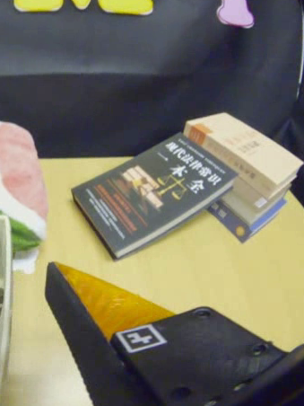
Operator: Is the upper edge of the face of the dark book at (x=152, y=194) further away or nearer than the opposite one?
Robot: further away
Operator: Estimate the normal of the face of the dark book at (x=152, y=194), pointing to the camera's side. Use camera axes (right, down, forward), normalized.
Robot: (0.01, -0.57, -0.82)
